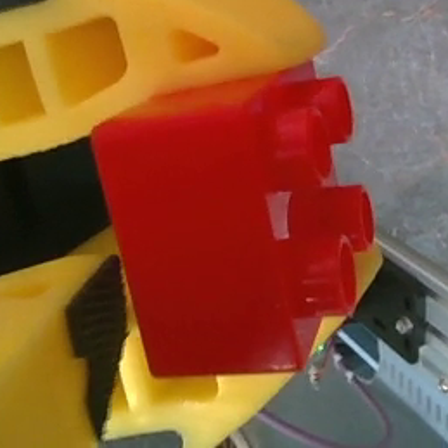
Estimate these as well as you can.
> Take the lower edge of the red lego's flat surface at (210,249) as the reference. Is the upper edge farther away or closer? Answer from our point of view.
Closer
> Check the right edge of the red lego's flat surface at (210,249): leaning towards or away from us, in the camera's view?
Towards us
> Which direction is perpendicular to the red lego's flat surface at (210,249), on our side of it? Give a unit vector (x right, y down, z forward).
[-0.36, 0.44, -0.82]
